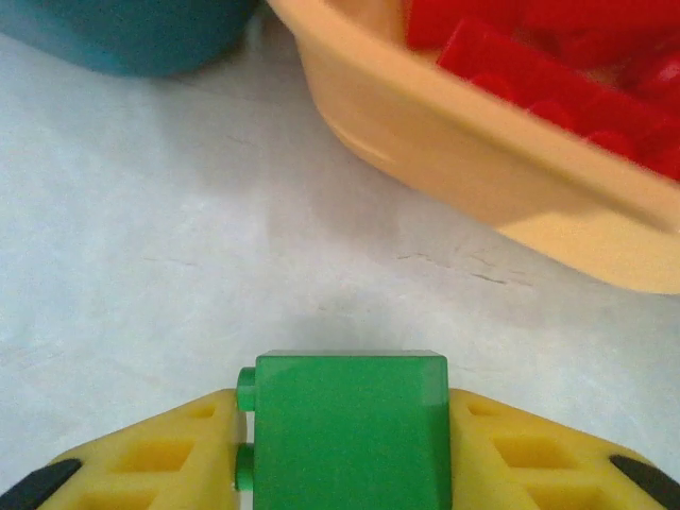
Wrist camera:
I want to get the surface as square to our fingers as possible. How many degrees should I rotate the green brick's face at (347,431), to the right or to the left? 0 degrees
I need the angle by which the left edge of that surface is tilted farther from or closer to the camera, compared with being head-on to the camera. 1 degree closer to the camera
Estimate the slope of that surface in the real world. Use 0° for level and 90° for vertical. 1 degree
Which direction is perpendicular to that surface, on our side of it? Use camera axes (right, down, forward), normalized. x=0.00, y=-0.17, z=-0.98
